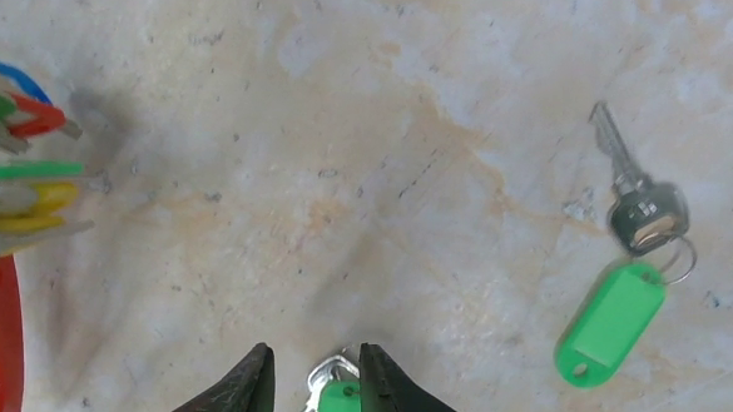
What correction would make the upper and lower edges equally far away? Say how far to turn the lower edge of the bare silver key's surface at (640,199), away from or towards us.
Turn it 2° towards us
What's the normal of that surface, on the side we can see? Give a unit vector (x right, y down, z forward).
(-0.02, 0.03, -1.00)
